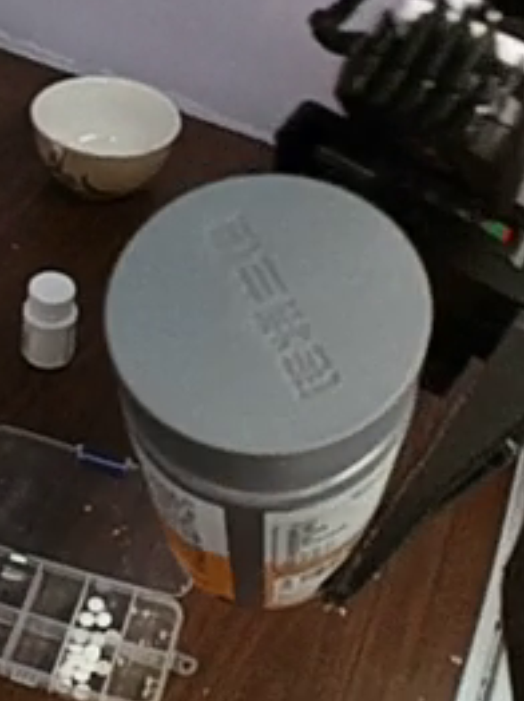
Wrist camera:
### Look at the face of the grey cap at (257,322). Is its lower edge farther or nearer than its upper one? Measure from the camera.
nearer

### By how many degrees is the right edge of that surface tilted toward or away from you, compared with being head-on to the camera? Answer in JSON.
{"direction": "toward", "degrees": 3}

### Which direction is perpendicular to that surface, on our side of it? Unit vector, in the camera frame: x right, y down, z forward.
x=-0.04, y=-0.41, z=-0.91

